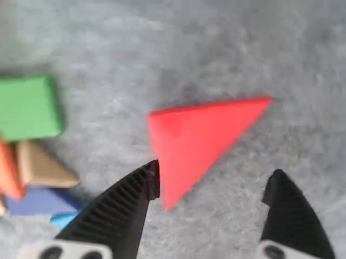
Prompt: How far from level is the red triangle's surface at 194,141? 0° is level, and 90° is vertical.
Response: 1°.

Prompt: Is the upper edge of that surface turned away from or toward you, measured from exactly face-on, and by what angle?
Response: 29° toward me.

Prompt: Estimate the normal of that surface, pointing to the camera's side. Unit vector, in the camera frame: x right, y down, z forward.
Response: [-0.05, 0.43, -0.90]

